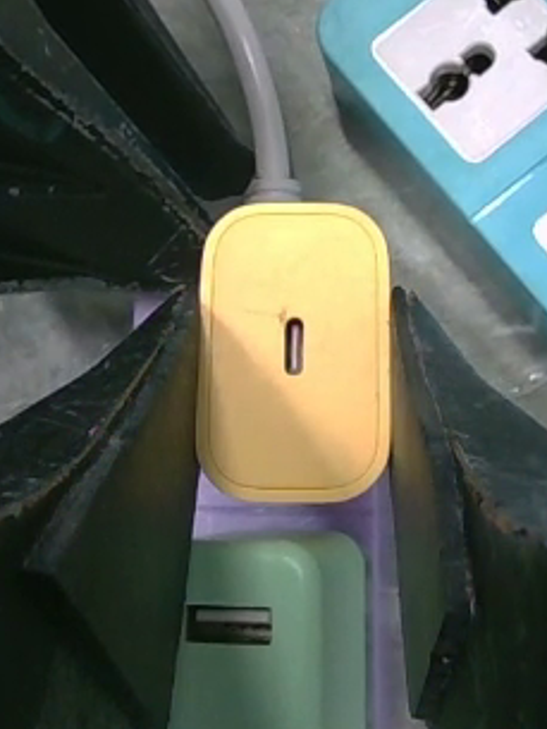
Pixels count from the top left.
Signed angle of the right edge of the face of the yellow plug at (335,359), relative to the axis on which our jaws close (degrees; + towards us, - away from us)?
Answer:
2
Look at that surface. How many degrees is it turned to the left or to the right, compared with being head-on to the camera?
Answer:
2° left
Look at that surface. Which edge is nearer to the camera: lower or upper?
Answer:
Lower
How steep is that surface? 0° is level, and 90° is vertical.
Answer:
8°
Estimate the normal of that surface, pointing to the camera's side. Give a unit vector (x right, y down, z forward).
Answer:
x=-0.10, y=-0.14, z=-0.98
